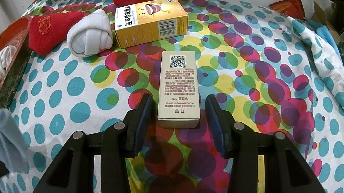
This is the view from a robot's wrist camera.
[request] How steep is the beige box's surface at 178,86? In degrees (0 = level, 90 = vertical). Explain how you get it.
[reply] Normal (right, down, forward): [-0.05, -0.41, -0.91]
Up: [-0.03, -0.41, -0.91]
Result: 1°
